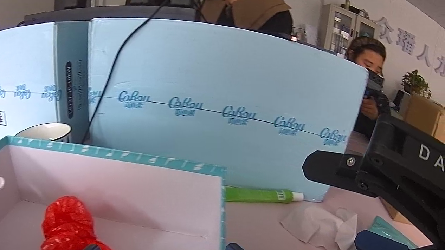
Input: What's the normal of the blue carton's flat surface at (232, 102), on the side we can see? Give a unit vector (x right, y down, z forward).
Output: [0.00, 0.31, -0.95]
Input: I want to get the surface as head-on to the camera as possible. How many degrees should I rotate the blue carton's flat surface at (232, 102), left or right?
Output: Turn it 2 deg left
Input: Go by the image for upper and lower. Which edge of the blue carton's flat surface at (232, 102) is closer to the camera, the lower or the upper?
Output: Upper
